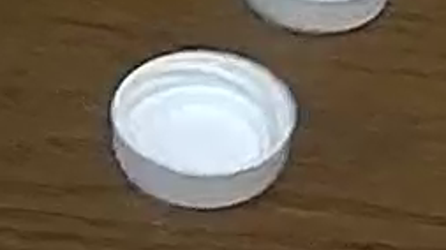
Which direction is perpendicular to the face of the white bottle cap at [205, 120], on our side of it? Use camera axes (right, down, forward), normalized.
(0.10, -0.69, -0.72)
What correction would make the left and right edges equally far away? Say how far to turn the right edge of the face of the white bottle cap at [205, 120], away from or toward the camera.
Turn it 7° toward the camera.
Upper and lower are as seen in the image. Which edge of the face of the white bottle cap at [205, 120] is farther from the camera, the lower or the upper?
The upper edge.
